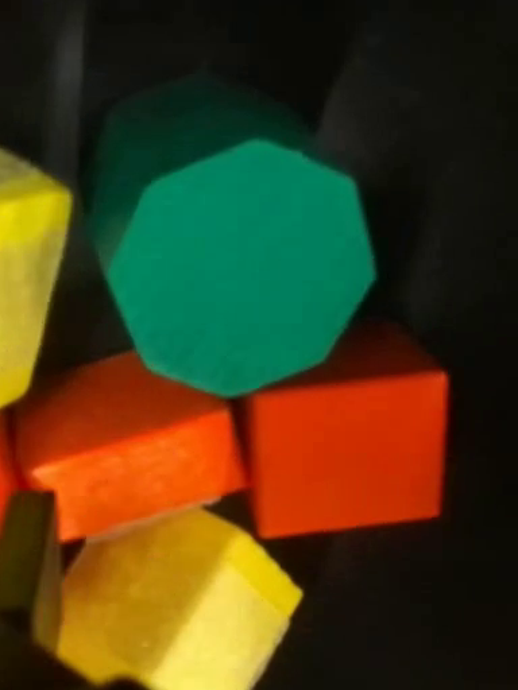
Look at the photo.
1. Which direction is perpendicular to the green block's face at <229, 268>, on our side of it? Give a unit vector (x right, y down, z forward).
[0.22, 0.51, -0.83]
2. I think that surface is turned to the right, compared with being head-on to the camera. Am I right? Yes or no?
yes
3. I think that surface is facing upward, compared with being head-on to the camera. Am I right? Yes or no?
no
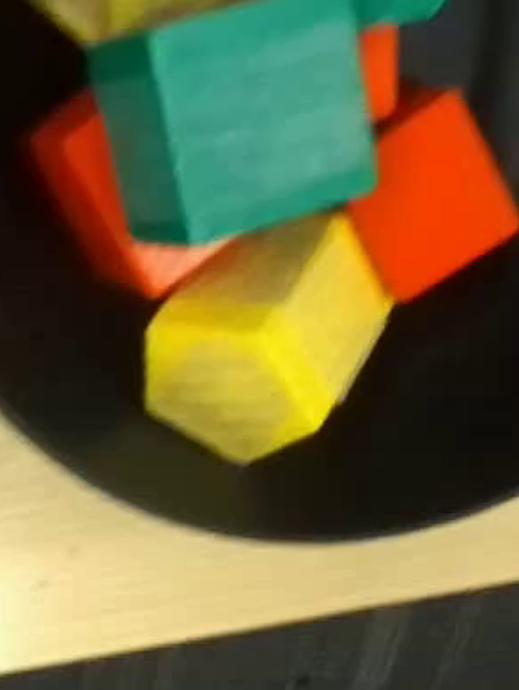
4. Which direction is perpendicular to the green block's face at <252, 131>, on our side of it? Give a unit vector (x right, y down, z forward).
[0.48, 0.18, -0.86]
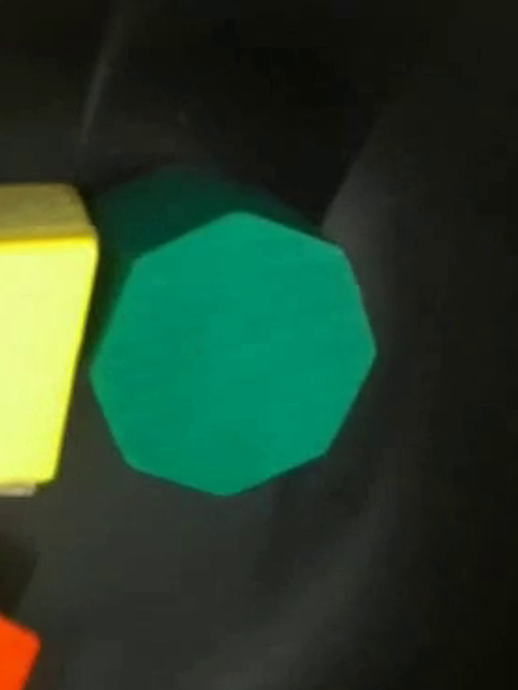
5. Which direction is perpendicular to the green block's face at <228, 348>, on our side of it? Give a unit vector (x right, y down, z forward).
[0.18, 0.37, -0.91]
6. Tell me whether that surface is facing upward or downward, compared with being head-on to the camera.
downward
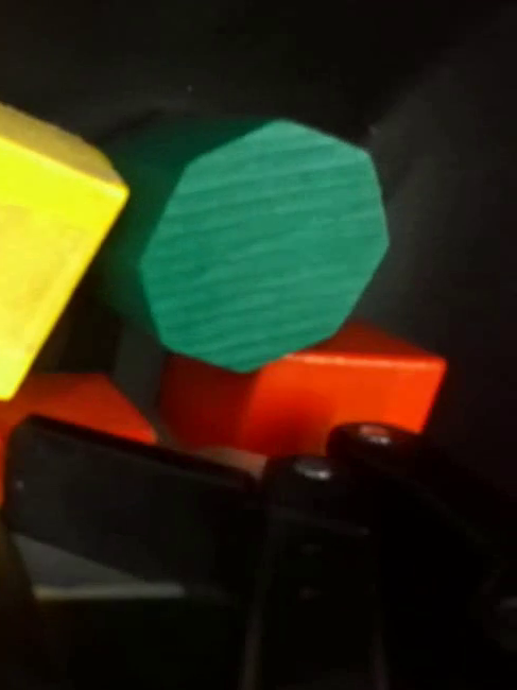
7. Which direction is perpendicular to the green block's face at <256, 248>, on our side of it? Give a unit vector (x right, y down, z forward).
[0.45, 0.40, -0.80]
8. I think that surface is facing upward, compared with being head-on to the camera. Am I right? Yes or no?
no
